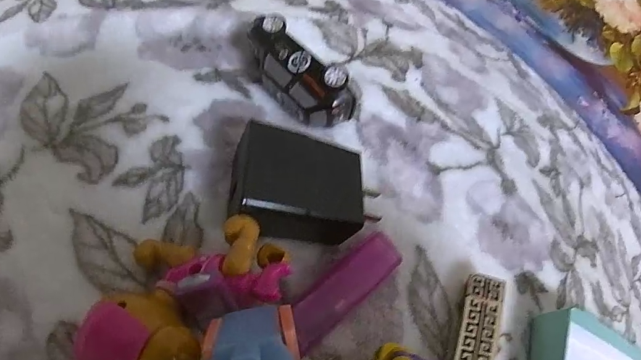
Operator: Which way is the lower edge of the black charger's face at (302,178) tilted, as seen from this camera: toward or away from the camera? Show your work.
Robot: Normal (right, down, forward): [0.45, -0.45, -0.77]
Result: toward the camera
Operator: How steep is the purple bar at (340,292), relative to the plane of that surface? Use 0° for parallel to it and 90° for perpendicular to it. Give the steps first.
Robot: Ends: right (391,240); left (288,343)
Axis, left to right (right, down, forward): [0.64, -0.49, 0.59]
Other normal: [0.45, -0.45, -0.77]
Result: 3 degrees
